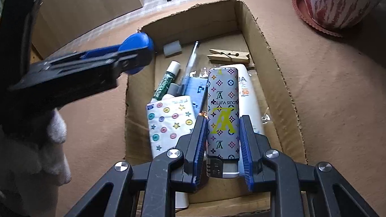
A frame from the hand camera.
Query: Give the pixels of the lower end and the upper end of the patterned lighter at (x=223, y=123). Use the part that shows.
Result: (x=222, y=177) and (x=224, y=67)
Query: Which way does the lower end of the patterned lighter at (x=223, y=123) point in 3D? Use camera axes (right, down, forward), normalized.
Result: (-0.06, 0.98, -0.19)
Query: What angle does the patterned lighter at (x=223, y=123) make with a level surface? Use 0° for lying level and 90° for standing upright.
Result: 9 deg.
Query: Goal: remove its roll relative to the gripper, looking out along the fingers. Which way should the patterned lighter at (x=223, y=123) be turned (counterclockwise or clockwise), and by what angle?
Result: Turn it 1 deg counterclockwise.
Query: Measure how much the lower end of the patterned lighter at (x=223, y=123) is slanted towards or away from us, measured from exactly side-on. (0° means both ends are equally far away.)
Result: 7 deg towards us.
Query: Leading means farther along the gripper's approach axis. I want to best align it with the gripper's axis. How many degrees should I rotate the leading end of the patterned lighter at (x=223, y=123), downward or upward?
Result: Turn it 53 deg downward.
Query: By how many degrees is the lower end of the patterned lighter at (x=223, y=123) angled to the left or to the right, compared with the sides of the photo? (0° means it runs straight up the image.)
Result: 1 deg to the left.
